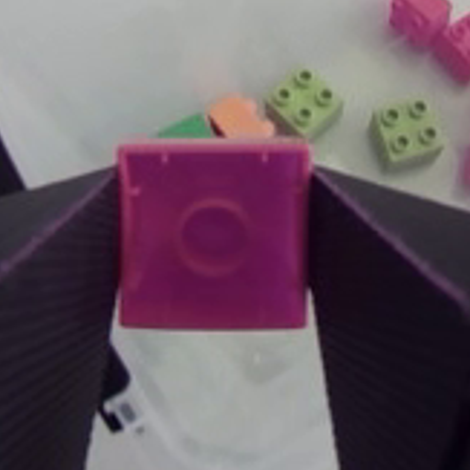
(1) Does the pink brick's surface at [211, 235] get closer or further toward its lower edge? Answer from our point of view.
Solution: Further
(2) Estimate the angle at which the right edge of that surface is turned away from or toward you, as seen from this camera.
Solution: Toward by 4 degrees
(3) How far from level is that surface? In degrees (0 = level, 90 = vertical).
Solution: 32 degrees
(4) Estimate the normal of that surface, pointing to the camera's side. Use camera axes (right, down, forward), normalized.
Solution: [-0.02, 0.31, -0.95]
